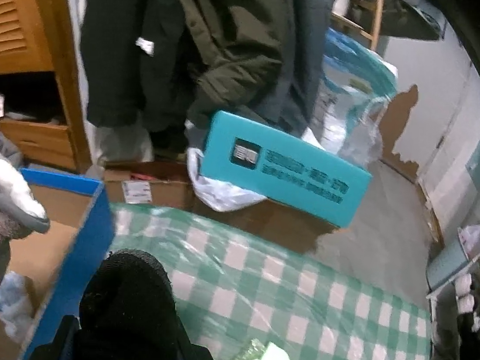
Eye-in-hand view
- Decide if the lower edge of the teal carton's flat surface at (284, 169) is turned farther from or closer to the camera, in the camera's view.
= farther
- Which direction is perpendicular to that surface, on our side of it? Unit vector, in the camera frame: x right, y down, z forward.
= [0.00, 0.40, -0.92]
